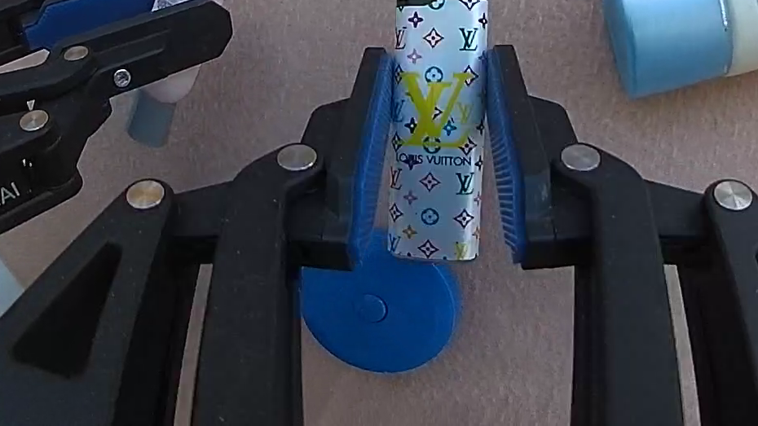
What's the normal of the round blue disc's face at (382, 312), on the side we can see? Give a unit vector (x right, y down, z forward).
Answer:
x=-0.27, y=0.18, z=-0.95
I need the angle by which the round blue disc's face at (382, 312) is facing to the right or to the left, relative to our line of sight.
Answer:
left by 17 deg
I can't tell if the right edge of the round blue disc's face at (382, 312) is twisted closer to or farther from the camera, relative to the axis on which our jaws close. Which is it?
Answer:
closer
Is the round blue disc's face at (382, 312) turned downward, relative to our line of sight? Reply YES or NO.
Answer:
YES
